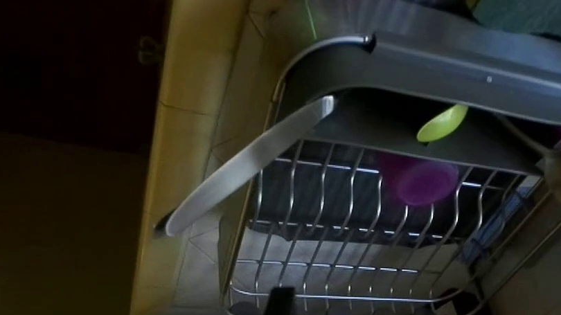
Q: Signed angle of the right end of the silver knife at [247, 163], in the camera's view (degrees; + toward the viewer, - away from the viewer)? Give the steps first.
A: Ends: right [334, 95]; left [160, 232]
Axis, left to right (right, down, forward): (0.65, -0.53, 0.54)
Result: -31
